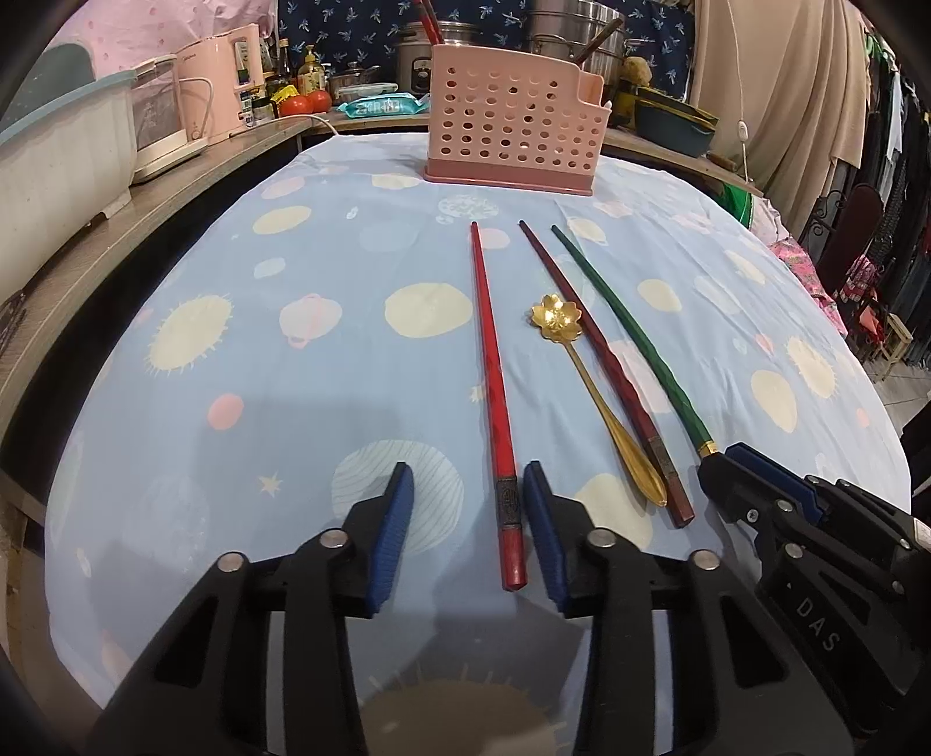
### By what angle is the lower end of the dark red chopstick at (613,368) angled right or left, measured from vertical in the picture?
Right by 29 deg

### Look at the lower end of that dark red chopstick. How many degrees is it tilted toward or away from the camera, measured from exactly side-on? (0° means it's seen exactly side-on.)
Toward the camera by 41 deg

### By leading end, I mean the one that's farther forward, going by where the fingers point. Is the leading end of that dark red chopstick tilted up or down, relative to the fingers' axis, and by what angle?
Up by 34 deg

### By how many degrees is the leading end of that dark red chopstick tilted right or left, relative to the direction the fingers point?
Left by 12 deg

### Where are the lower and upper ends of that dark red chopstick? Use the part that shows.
(688,524) and (519,221)

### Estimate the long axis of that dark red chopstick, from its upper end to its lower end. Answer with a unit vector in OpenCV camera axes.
(0.18, 0.75, -0.64)

